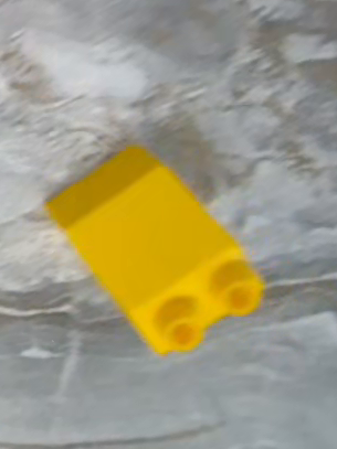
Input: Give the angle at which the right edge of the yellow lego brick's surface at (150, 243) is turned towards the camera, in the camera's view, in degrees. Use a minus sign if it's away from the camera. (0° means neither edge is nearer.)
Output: -6
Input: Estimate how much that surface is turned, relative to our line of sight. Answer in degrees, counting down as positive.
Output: -7
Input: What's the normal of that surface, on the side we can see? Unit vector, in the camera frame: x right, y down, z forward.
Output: (0.12, -0.14, -0.98)
